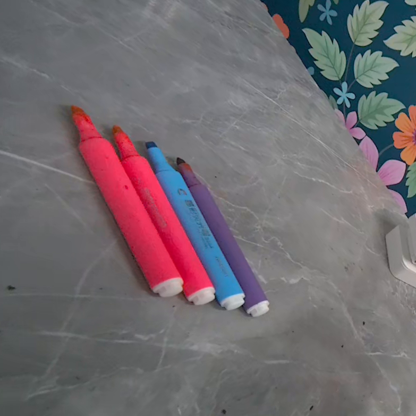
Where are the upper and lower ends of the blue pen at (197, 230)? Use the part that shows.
(149, 141) and (239, 306)
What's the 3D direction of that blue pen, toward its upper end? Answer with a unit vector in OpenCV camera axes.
[-0.35, -0.81, 0.46]
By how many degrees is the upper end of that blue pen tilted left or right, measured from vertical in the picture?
left by 29 degrees
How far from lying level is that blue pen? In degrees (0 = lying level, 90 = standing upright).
1 degree
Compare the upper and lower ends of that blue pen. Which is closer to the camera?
lower
